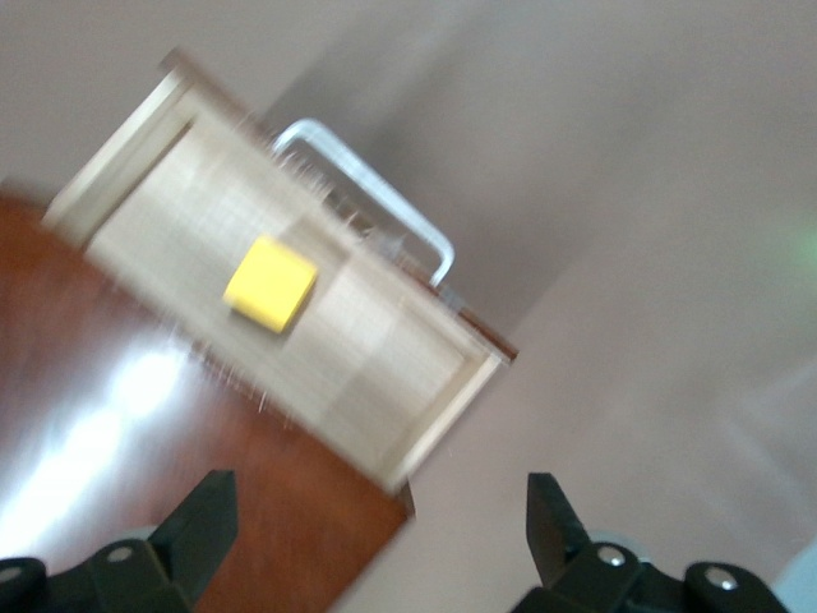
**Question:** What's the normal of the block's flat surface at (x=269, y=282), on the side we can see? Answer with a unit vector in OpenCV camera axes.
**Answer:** (0.15, 0.01, -0.99)

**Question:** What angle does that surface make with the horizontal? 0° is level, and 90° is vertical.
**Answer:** 5 degrees

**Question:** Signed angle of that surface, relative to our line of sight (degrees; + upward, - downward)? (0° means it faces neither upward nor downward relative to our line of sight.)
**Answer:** 2

